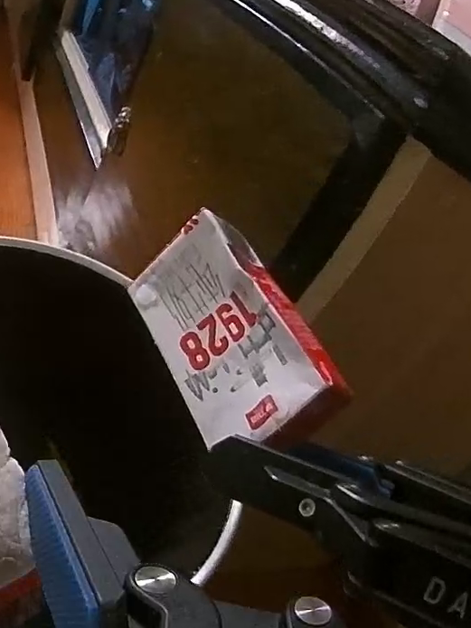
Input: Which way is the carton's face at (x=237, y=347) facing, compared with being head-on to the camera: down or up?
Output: Up
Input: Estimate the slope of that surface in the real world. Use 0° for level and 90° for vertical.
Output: 67°
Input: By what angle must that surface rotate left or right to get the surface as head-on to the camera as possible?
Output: Turn it right by 25°
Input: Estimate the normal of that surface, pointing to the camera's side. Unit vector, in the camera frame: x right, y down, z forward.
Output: (-0.42, -0.22, -0.88)
